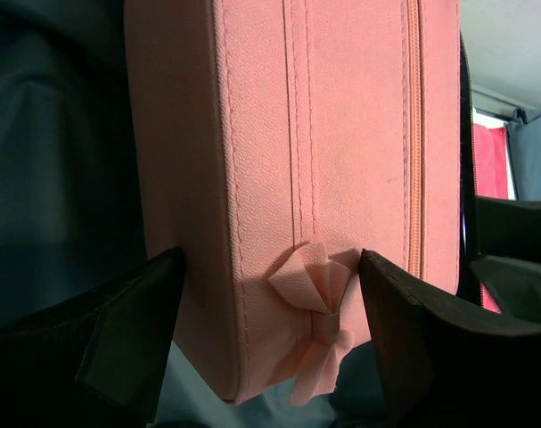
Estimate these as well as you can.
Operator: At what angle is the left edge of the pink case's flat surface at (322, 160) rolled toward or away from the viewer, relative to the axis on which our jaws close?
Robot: 34 degrees toward the viewer.
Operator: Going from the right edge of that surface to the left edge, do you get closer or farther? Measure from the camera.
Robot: Closer.
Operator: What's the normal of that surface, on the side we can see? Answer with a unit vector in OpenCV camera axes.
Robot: x=0.52, y=0.08, z=-0.85
